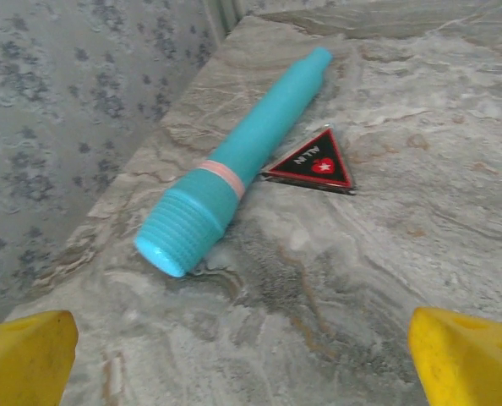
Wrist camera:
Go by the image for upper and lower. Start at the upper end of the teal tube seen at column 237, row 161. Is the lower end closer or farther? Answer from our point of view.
closer
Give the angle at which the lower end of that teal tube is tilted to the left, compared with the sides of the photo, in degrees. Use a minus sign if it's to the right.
39
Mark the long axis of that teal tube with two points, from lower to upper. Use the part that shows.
column 153, row 264 and column 327, row 50
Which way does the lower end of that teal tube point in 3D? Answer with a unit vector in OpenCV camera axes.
[-0.50, 0.70, -0.50]
